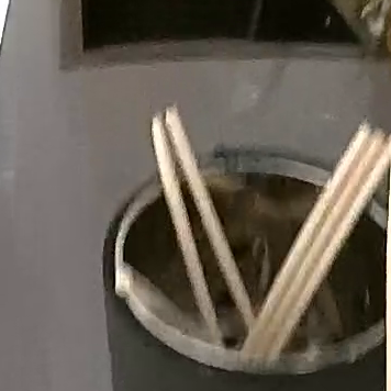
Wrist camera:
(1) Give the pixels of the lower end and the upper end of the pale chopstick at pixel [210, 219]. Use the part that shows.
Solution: [254, 331] and [168, 107]
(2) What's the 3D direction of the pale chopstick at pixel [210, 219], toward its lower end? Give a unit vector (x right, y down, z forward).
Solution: (0.35, 0.88, 0.31)
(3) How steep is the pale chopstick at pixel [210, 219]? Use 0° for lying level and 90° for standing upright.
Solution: 60 degrees
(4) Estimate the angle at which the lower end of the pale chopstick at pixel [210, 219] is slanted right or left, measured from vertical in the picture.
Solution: 21 degrees right
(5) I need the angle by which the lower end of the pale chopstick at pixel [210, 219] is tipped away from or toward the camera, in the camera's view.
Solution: 21 degrees away from the camera
